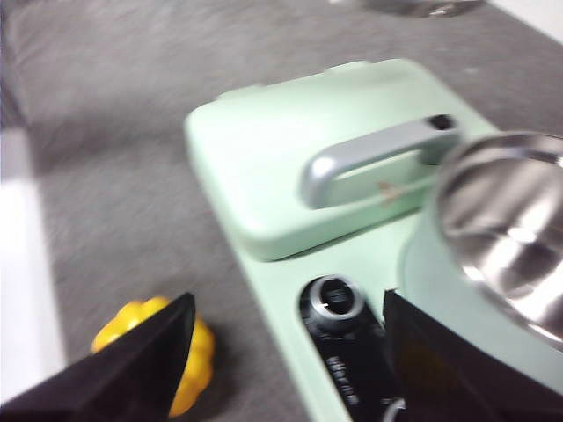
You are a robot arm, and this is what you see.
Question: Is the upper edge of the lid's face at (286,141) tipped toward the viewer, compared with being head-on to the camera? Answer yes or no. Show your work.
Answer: Normal (right, down, forward): [0.01, -0.62, -0.78]
Result: no

